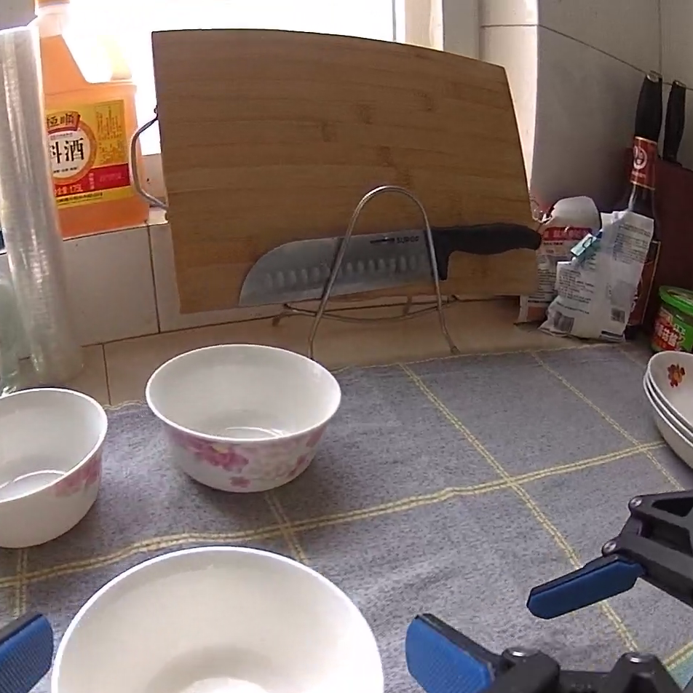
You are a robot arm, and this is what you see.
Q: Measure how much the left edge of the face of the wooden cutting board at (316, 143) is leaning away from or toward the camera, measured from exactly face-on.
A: 21 degrees toward
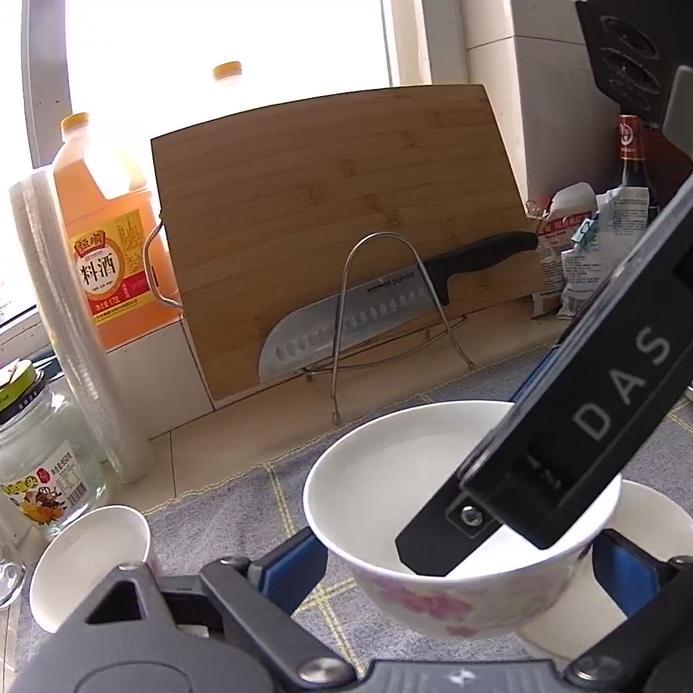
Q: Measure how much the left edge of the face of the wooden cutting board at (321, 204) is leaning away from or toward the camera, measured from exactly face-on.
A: 10 degrees toward
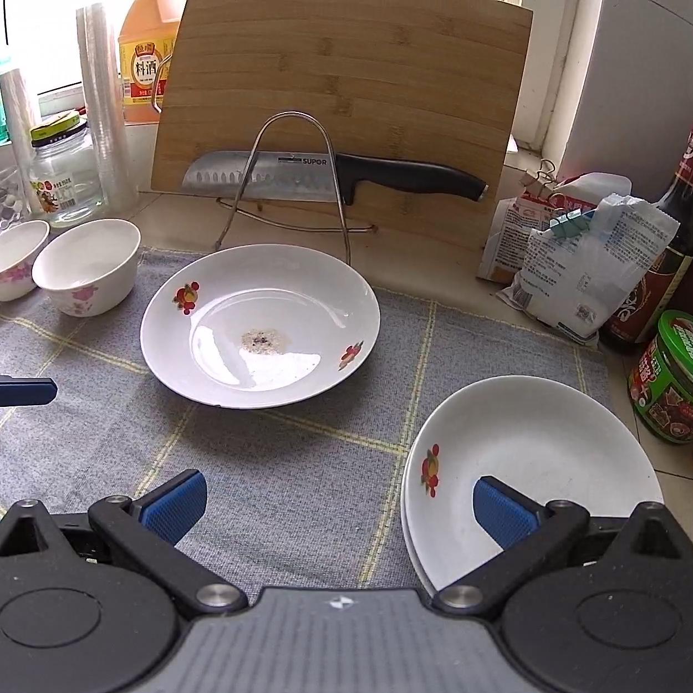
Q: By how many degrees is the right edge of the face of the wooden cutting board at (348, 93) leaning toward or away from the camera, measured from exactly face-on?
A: 13 degrees toward
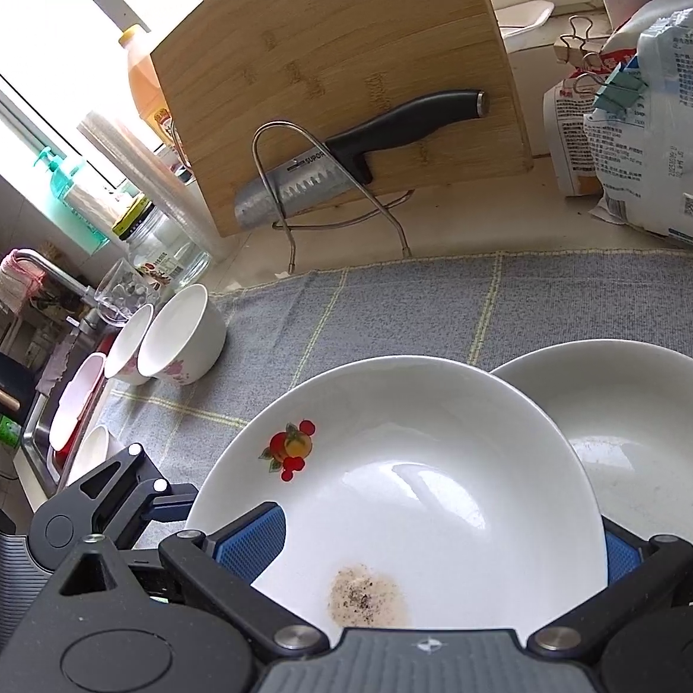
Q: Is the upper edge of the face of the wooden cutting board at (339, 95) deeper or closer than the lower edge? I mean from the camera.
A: closer
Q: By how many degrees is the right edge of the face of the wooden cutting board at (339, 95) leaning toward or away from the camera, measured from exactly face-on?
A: 37 degrees toward
